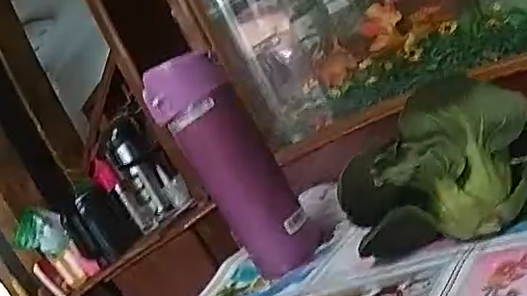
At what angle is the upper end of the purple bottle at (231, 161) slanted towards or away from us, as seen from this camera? 4° towards
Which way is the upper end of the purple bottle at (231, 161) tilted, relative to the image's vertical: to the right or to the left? left
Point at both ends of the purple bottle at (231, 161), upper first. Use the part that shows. (173, 53) and (294, 269)
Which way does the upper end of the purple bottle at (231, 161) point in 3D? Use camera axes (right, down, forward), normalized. (-0.50, -0.86, -0.08)
